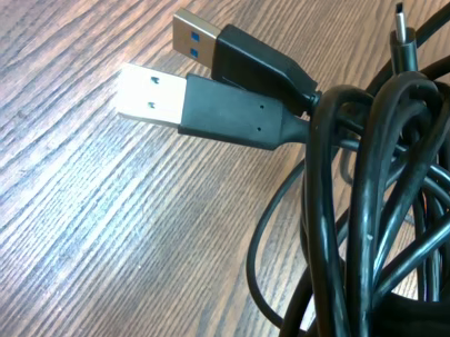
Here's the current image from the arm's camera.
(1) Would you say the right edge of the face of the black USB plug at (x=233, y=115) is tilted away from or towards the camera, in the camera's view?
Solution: away
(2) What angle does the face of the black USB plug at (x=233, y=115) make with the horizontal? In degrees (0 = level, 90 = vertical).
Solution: 18 deg
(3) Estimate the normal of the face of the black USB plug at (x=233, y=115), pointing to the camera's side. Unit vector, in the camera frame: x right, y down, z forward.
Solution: (0.20, 0.07, -0.98)
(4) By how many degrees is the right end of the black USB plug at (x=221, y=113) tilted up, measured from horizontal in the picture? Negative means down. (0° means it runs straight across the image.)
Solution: -13
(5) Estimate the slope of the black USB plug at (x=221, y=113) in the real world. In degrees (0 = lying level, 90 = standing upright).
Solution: 1 deg
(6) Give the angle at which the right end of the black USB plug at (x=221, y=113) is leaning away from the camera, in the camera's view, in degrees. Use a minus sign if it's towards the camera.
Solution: 9
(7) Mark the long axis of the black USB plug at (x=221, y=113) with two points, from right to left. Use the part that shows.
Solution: (x=307, y=132) and (x=117, y=90)
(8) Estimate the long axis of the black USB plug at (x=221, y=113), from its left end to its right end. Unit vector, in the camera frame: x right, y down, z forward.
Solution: (0.97, 0.14, 0.18)
